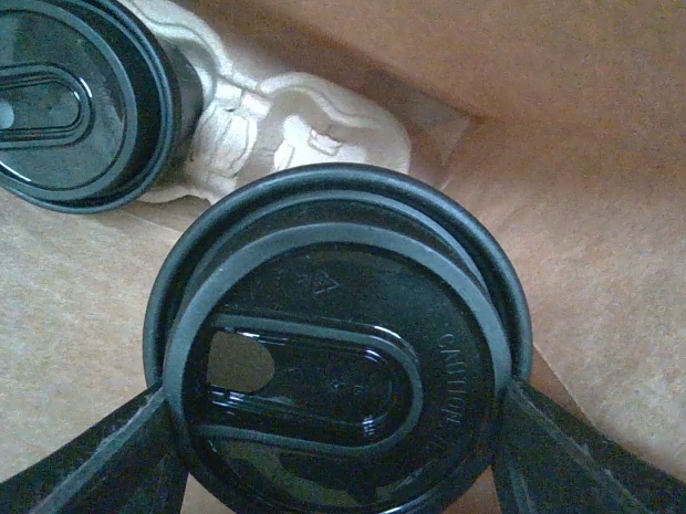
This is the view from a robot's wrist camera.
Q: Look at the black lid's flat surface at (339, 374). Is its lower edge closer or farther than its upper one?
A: Farther
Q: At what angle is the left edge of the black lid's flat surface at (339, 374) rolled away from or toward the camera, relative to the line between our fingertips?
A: Toward by 2°
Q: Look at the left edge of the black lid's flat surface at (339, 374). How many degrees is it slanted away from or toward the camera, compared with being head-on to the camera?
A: Toward by 2°
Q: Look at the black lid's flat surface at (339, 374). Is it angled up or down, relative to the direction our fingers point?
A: Up
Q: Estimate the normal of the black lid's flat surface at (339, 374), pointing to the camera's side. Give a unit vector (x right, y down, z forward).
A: (0.05, 0.18, -0.98)
